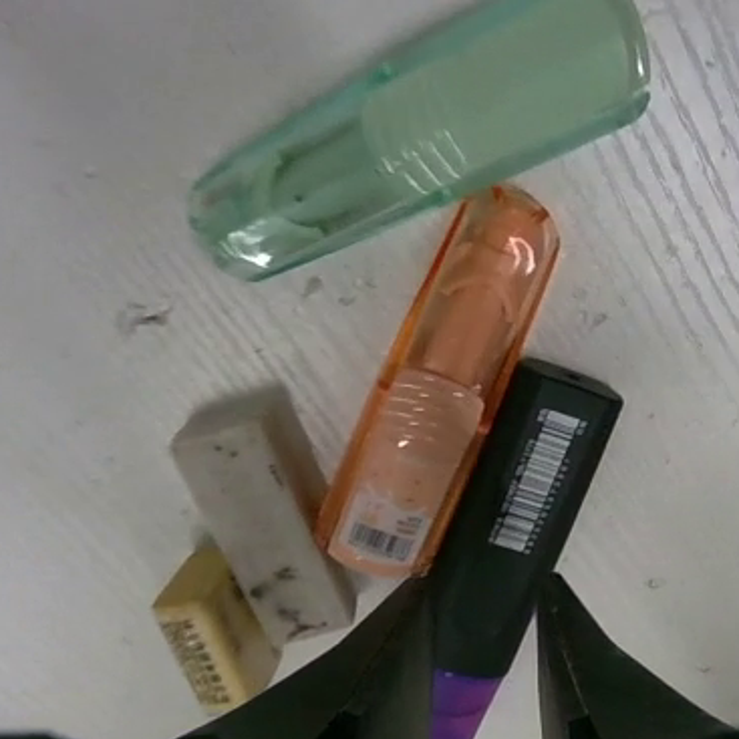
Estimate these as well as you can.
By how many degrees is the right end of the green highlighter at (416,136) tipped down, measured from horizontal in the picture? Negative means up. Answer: -25
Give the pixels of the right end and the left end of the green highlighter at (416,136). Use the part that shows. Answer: (644,33) and (198,238)
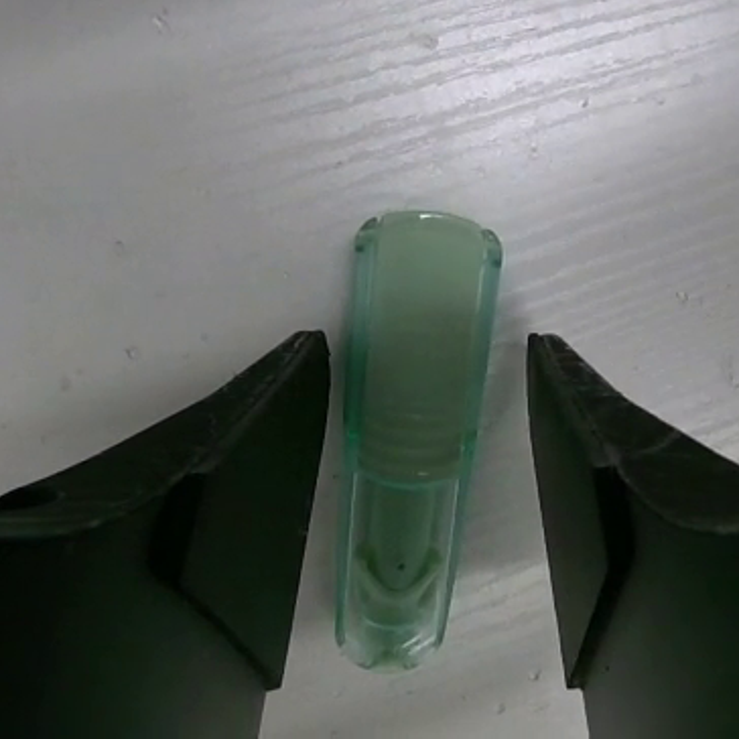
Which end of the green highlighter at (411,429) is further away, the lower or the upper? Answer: the lower end
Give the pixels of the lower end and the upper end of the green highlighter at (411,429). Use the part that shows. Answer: (386,670) and (435,213)
